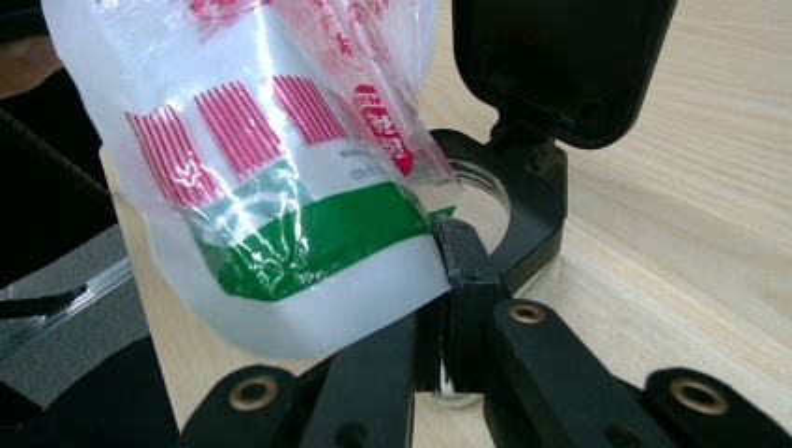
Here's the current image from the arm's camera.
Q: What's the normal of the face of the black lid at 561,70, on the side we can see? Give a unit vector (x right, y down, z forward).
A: [-0.83, 0.45, -0.34]
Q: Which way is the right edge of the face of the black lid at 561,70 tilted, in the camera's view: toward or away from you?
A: toward
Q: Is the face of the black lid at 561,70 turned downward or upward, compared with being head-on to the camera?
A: down
